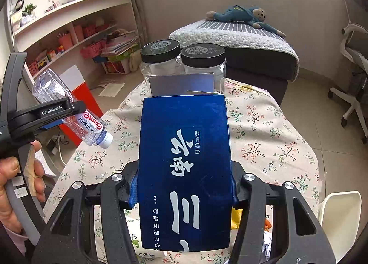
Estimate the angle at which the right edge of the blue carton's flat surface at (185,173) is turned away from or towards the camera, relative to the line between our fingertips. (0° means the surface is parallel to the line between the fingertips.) 3° towards
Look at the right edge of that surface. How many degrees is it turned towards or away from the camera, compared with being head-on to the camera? 3° towards
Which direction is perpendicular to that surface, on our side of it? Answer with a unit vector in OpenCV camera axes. (-0.06, -0.28, -0.96)
